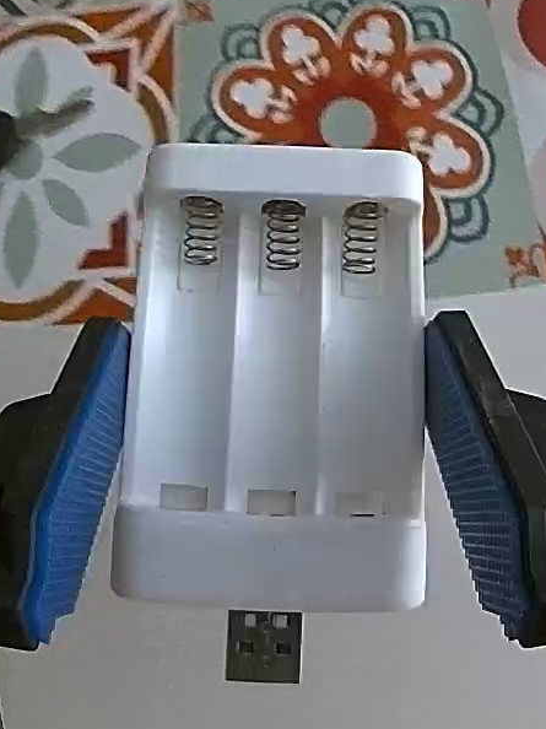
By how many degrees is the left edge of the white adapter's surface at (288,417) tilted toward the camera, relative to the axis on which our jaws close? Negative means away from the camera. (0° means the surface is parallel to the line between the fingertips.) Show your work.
Normal (right, down, forward): (-0.01, -0.08, -1.00)
Line between the fingertips: (1.00, 0.00, 0.00)
Result: -1
